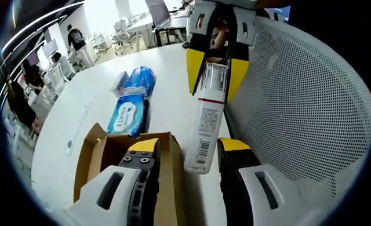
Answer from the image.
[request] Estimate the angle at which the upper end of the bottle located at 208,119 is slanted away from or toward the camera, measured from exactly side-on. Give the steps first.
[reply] Ends: upper 218,63; lower 195,173
Axis, lower to upper (right, down, forward): [0.21, -0.98, -0.01]
Result: Toward the camera by 2°.
